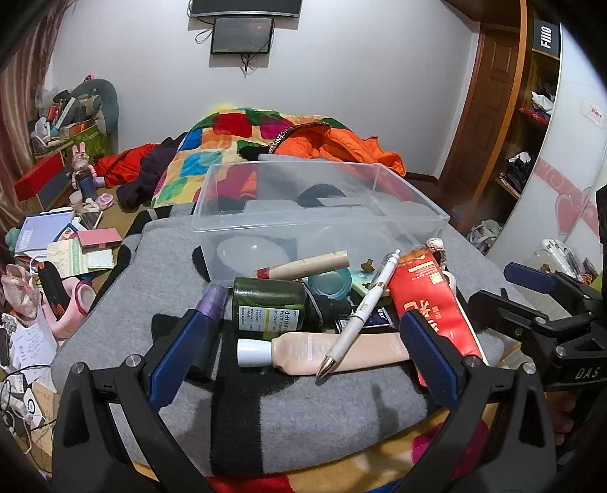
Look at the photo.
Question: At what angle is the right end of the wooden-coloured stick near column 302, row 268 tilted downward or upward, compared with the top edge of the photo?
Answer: 12 deg up

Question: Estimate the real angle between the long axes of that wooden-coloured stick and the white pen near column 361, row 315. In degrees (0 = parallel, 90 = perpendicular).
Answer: 49 deg

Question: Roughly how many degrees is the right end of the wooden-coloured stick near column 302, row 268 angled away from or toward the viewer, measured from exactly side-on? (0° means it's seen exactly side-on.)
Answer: 4 deg toward

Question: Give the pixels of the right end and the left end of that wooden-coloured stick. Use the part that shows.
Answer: column 348, row 258 and column 255, row 277

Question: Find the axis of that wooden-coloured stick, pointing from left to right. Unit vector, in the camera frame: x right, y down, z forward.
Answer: [0.98, -0.21, -0.05]

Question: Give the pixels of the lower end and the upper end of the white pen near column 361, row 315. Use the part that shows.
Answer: column 319, row 378 and column 398, row 249

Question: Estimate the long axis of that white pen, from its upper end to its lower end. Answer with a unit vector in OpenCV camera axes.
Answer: [-0.58, 0.57, -0.58]

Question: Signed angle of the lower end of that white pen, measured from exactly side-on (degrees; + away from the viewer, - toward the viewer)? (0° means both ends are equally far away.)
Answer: -34

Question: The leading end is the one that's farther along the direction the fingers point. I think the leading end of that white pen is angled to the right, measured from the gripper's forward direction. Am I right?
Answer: yes

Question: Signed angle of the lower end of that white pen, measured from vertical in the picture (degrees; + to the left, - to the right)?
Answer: 32

